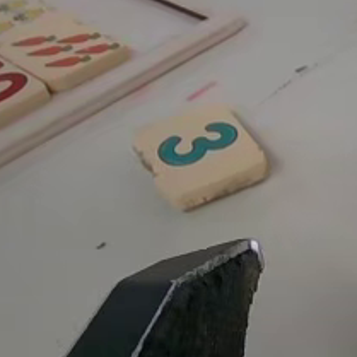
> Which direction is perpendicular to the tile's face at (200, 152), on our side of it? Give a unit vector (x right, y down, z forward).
(-0.28, -0.75, -0.60)
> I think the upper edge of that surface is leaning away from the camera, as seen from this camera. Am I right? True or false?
true
